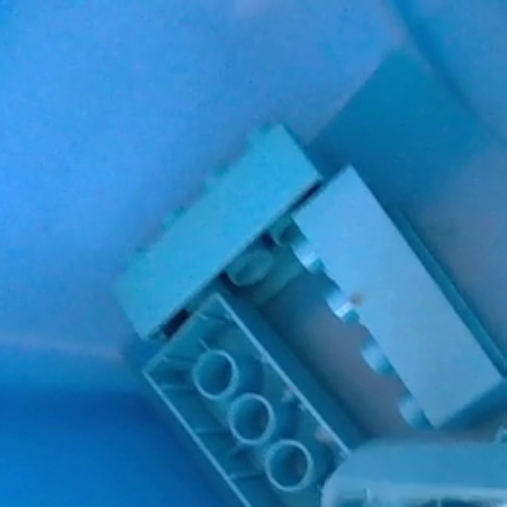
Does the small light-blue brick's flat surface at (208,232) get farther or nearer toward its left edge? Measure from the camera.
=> farther
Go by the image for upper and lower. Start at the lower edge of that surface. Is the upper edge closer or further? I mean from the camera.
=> further
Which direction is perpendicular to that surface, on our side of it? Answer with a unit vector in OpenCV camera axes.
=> x=-0.47, y=-0.21, z=-0.85
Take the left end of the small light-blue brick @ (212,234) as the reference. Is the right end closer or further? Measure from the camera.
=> closer
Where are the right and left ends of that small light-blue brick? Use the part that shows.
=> (300,146) and (125,321)
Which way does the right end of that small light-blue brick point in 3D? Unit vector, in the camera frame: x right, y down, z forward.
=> x=0.71, y=-0.67, z=-0.23
